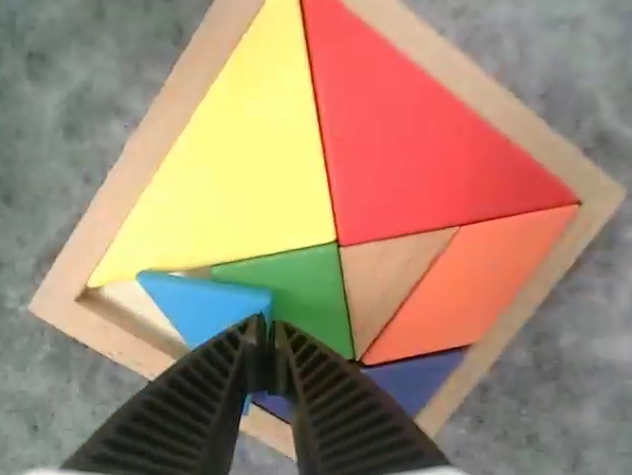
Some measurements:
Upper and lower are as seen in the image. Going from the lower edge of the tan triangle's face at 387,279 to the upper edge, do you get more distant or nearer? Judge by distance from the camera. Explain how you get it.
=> Normal (right, down, forward): (0.15, 0.18, -0.97)
Result: Nearer.
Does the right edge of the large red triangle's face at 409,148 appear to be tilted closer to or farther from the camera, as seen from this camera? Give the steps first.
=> Normal (right, down, forward): (0.14, 0.17, -0.98)
Result: Farther from the camera.
